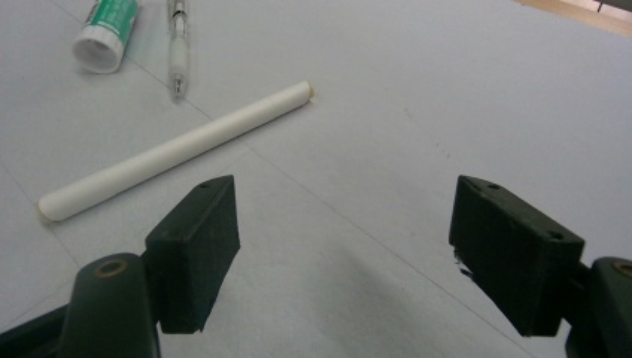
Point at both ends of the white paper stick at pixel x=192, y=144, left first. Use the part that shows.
x=41, y=214 and x=312, y=90

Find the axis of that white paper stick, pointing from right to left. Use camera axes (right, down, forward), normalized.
x=-0.78, y=0.47, z=-0.41

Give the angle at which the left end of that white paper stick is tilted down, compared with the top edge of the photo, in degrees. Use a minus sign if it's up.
25

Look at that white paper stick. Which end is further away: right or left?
The right end

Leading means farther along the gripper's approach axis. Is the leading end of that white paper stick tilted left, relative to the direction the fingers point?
Nope

